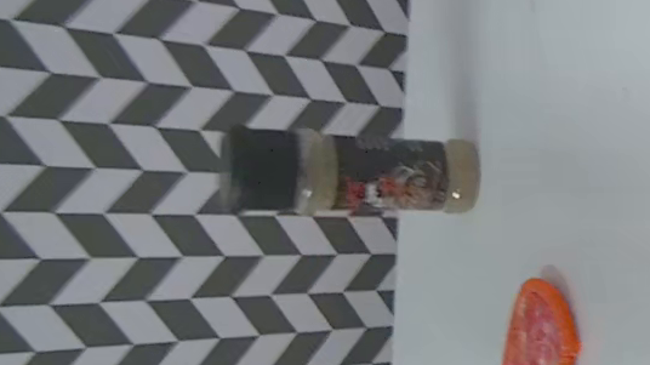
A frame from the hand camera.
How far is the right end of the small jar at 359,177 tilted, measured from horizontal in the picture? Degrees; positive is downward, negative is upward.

-1

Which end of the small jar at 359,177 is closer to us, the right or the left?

left

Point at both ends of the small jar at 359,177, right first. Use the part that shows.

478,175 and 221,179

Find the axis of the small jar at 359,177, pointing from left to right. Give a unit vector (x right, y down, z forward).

[0.98, -0.02, 0.22]

